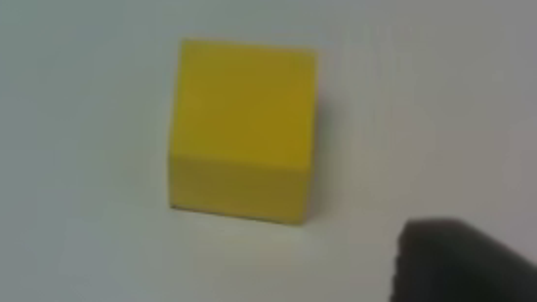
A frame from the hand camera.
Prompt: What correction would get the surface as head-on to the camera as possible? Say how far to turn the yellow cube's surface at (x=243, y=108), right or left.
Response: Turn it left by 3 deg

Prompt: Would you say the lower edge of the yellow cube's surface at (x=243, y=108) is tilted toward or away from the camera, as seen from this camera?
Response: Toward the camera

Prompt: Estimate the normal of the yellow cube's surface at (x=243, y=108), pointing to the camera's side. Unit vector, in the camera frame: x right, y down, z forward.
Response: x=0.06, y=-0.47, z=-0.88

